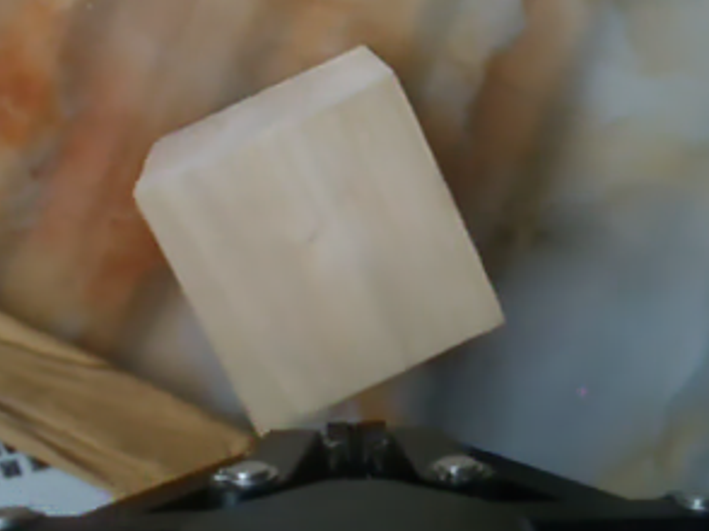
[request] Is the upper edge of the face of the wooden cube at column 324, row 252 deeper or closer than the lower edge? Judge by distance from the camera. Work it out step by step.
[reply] Normal (right, down, forward): (0.08, 0.26, -0.96)
Result: Closer
